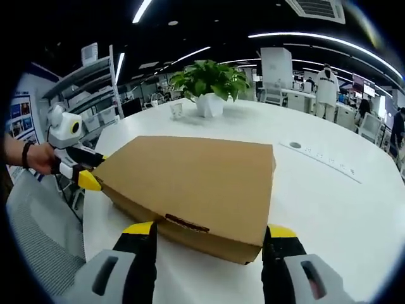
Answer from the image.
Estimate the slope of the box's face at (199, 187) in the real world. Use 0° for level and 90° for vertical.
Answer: 1°
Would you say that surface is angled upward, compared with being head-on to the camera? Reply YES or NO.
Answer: YES
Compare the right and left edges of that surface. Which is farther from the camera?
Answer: the left edge
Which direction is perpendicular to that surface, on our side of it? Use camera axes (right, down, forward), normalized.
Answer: (-0.15, -0.86, -0.49)
